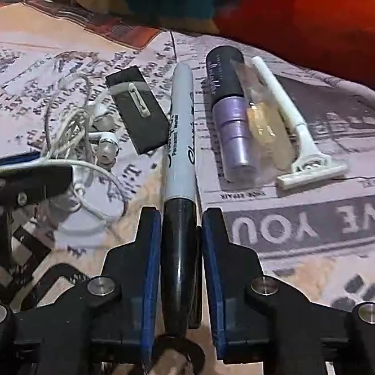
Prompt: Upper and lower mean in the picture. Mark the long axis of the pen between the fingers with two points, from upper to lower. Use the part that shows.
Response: <183, 62> and <177, 336>

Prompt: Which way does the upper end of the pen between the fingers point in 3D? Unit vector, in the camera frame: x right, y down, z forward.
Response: [0.00, -0.67, 0.74]

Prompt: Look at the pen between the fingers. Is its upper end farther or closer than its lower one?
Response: Farther

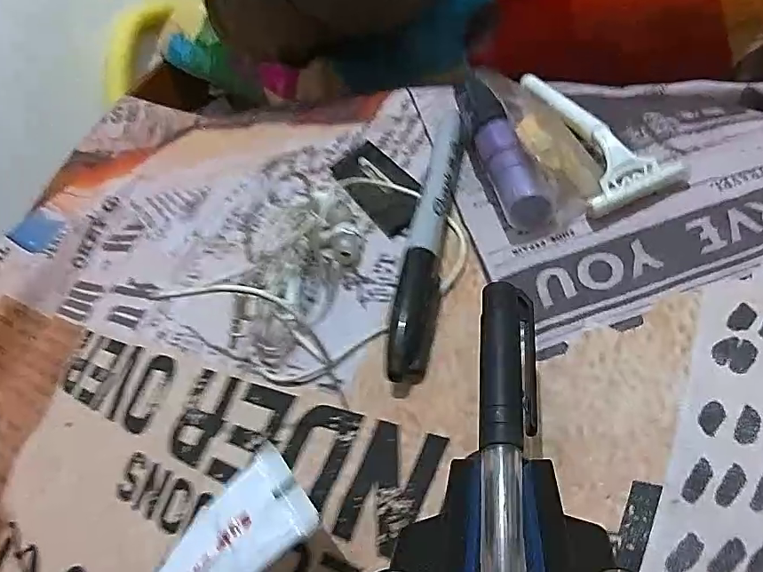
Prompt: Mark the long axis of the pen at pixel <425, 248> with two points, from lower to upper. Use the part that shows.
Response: <401, 383> and <454, 113>

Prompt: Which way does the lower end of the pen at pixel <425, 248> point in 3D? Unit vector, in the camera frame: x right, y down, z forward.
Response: [-0.19, 0.80, -0.57]

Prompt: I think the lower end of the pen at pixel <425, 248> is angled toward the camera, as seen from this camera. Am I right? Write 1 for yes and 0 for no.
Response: 1

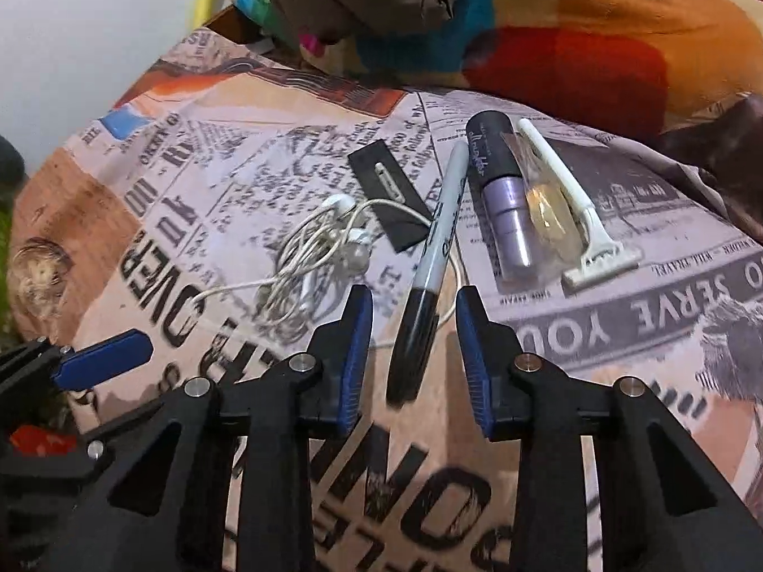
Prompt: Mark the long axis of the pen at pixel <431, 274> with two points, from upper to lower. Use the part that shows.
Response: <463, 140> and <395, 406>

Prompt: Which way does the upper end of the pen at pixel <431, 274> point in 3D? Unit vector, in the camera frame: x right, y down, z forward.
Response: [0.28, -0.92, 0.28]

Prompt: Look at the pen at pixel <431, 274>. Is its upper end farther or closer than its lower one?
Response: Farther

